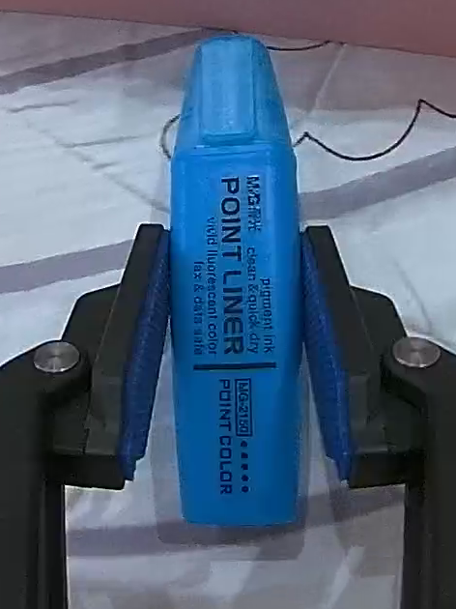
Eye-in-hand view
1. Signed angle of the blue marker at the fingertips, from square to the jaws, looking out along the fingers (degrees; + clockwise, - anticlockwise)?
1
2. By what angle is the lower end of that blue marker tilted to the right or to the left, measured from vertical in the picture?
0°
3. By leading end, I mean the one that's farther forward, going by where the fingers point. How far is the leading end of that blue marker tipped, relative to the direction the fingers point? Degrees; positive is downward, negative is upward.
-48
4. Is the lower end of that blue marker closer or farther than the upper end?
closer
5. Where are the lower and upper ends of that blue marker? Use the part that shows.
(232, 525) and (235, 37)
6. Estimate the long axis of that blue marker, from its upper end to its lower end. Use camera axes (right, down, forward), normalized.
[-0.01, 0.99, -0.13]
